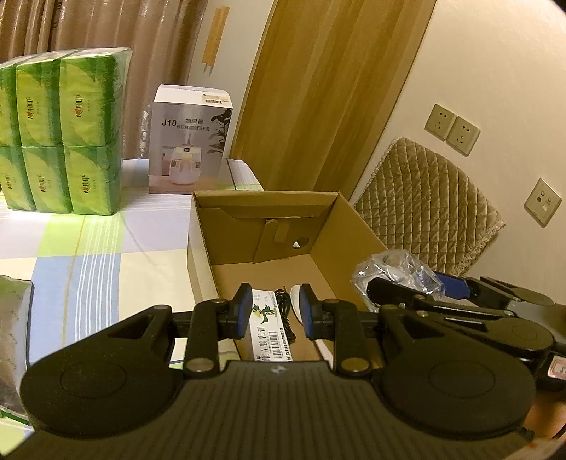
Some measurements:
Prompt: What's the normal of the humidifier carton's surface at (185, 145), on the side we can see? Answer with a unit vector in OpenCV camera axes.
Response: [0.32, 0.67, -0.67]

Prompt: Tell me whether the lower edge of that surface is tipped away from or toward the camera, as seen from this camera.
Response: Away from the camera

